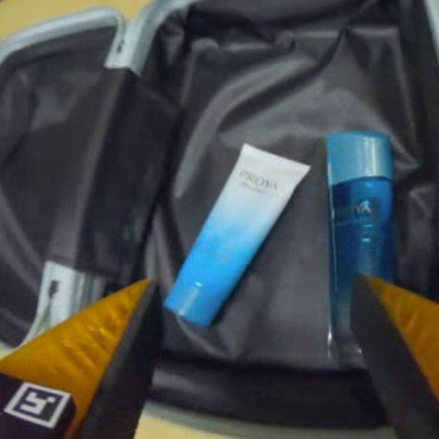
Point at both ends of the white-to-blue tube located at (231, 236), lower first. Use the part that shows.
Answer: (183, 318) and (278, 152)
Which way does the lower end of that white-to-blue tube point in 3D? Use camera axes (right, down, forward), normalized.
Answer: x=-0.45, y=0.89, z=-0.03
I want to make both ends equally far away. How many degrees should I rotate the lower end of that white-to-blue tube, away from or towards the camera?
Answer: 0 degrees.
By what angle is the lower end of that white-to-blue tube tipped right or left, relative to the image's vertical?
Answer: 30 degrees left.
